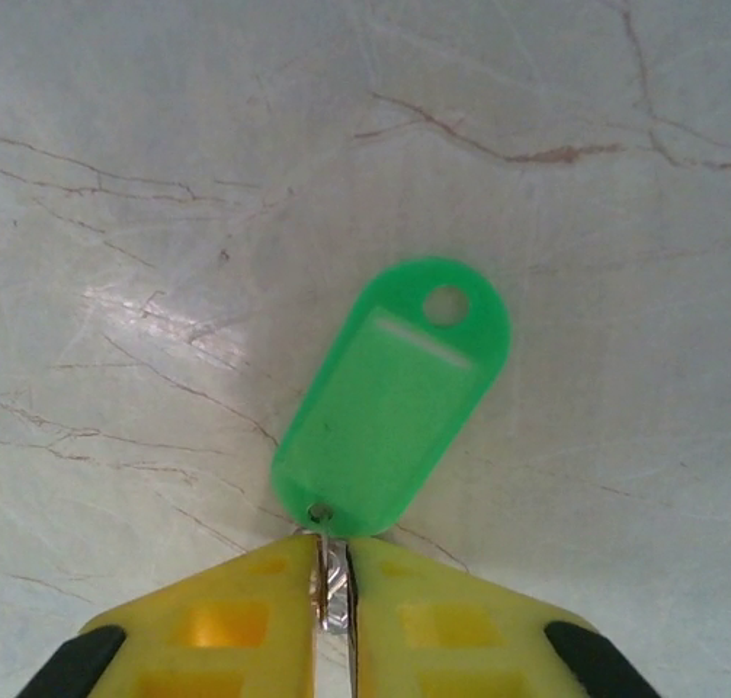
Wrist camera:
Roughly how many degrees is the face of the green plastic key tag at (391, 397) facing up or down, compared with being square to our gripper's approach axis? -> up by 2 degrees
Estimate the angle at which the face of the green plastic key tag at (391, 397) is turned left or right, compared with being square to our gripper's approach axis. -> left by 8 degrees
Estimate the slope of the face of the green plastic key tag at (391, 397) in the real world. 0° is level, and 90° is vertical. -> 1 degree
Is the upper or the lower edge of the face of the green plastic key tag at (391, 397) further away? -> the lower edge
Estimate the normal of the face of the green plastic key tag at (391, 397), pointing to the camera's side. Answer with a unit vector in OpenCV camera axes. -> (-0.07, 0.40, -0.91)
